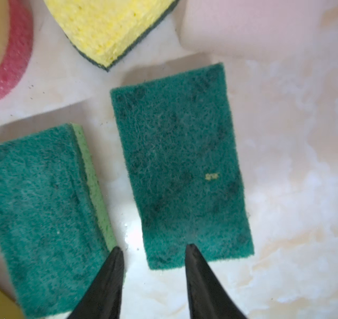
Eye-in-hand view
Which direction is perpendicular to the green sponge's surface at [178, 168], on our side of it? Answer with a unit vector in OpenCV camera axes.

[0.04, 0.13, -0.99]

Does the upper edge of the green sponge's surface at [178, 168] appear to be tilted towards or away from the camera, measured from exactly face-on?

Towards

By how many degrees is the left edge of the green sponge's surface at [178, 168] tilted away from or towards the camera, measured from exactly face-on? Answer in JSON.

{"direction": "towards", "degrees": 5}

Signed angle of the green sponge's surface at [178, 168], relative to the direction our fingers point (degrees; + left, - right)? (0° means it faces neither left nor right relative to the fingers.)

2

